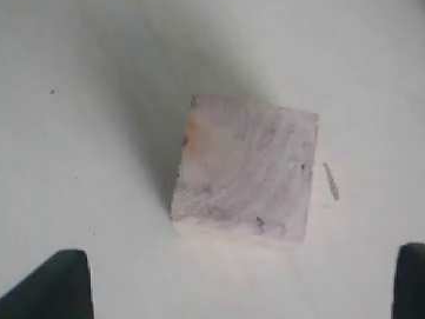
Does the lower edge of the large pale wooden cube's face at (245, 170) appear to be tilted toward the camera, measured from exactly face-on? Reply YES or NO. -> YES
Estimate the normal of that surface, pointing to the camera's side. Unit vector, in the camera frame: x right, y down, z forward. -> x=-0.04, y=-0.25, z=-0.97
